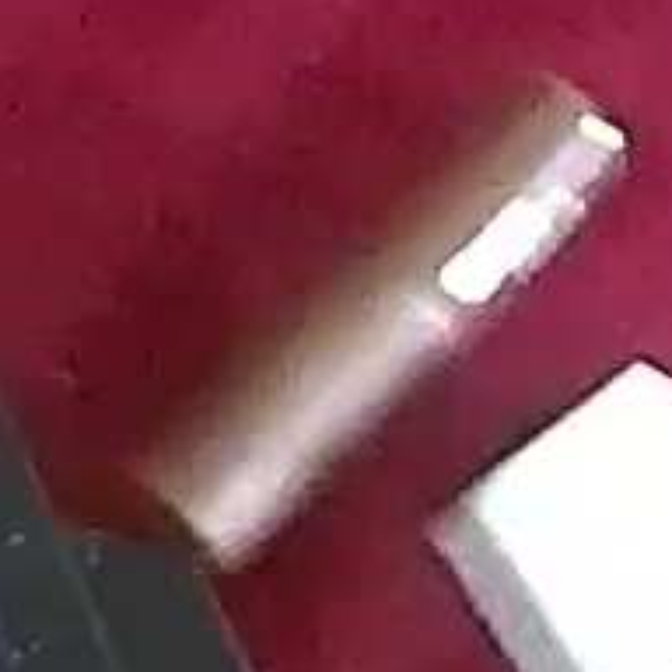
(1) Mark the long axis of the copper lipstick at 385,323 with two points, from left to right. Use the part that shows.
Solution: 163,530 and 599,108
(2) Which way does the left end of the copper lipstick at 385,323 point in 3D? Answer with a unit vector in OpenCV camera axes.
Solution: (-0.68, 0.63, -0.38)
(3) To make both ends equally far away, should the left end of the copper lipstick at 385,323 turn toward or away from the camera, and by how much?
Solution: turn it 24 degrees away from the camera
